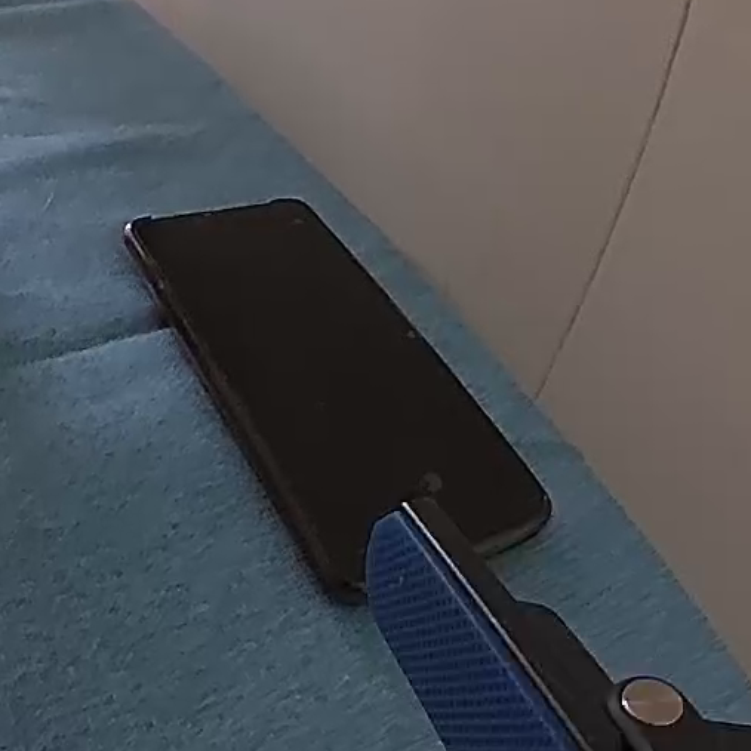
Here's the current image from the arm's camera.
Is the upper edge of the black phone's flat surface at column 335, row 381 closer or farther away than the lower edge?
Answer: farther away
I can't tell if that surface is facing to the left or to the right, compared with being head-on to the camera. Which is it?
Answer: right
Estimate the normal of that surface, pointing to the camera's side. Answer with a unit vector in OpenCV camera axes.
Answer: x=0.25, y=-0.72, z=-0.65
